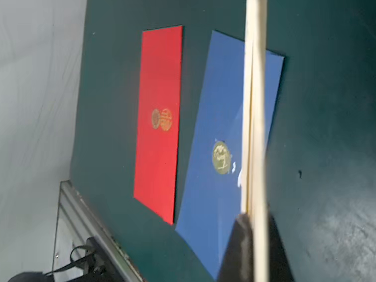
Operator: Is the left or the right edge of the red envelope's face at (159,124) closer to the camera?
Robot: Right.
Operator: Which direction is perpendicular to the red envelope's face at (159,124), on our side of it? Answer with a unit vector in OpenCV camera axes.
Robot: x=-0.84, y=0.07, z=-0.54
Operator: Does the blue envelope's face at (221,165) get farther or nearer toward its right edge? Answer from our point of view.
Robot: Nearer.
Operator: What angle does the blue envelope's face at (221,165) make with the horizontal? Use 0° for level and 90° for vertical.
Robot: 1 deg.
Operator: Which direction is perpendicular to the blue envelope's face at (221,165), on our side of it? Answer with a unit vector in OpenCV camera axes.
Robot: x=-0.84, y=0.06, z=-0.53
